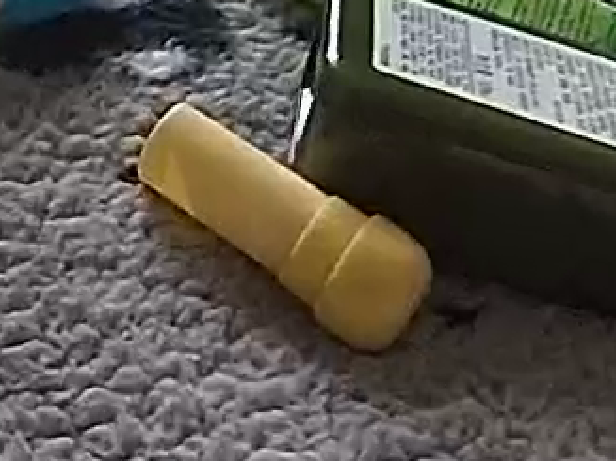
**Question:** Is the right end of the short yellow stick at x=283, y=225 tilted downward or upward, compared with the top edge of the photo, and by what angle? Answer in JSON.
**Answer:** {"direction": "down", "degrees": 35}

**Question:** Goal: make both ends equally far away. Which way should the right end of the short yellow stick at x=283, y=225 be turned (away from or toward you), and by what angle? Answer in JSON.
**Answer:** {"turn": "away", "degrees": 14}

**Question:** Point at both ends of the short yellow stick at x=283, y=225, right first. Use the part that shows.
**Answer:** x=415, y=319 and x=148, y=134

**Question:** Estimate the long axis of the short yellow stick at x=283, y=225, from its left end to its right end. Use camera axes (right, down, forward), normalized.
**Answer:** [0.82, 0.54, -0.21]

